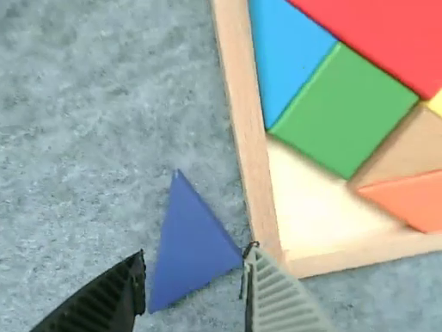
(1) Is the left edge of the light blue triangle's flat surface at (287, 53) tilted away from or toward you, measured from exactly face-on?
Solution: Toward.
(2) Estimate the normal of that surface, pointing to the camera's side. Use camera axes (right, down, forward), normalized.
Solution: x=0.08, y=0.28, z=-0.96
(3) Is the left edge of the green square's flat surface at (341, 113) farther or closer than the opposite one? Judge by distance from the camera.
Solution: Closer.
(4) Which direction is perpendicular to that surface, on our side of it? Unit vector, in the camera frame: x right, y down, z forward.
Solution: x=0.10, y=0.29, z=-0.95
